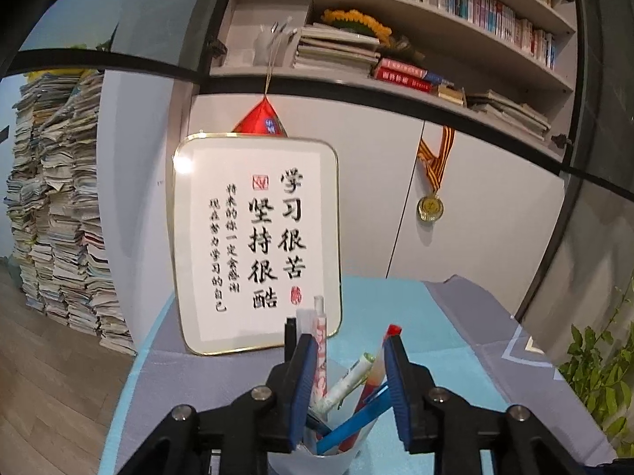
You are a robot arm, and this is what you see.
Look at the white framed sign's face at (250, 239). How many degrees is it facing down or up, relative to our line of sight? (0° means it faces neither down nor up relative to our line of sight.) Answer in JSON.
{"direction": "up", "degrees": 2}
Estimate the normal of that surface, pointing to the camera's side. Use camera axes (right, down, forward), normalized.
[0.35, -0.04, -0.94]
